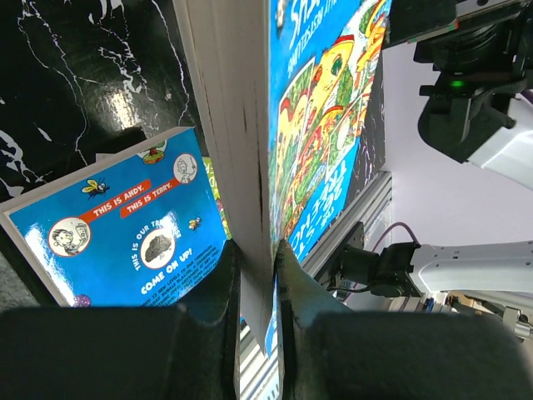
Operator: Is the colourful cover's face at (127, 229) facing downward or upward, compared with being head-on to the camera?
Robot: Down
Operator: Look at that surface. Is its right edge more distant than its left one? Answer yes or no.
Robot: Yes
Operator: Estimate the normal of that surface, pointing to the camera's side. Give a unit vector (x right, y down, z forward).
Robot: x=0.80, y=0.13, z=-0.58
